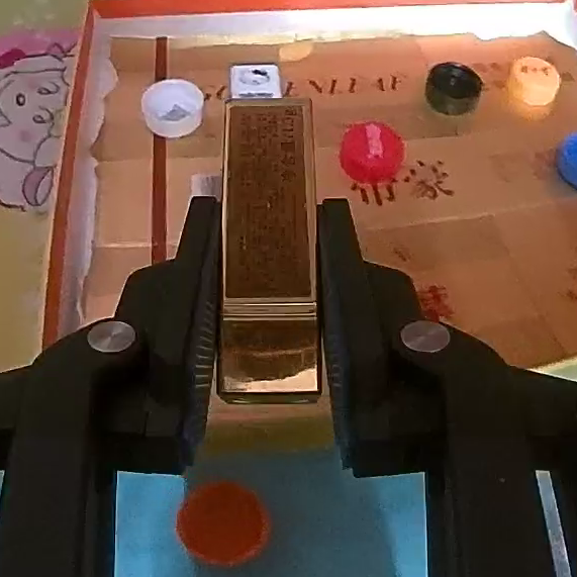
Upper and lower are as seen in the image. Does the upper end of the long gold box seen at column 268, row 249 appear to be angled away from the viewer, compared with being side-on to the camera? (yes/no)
yes
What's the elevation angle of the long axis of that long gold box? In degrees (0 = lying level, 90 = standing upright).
13°
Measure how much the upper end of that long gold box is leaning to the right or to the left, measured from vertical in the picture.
to the right by 2°
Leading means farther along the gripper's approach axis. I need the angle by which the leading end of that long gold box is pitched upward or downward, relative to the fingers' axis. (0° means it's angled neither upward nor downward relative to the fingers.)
upward by 38°
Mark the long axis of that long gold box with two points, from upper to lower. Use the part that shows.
column 273, row 93 and column 263, row 403
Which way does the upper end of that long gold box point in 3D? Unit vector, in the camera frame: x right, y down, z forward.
[0.02, -0.97, 0.25]
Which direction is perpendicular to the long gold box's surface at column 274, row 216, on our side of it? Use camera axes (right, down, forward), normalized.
[0.04, -0.28, -0.96]
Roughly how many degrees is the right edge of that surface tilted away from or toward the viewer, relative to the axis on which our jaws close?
0°
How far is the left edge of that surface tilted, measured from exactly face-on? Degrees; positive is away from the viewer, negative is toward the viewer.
-1
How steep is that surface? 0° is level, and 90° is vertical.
12°
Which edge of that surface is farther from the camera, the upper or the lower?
the upper edge
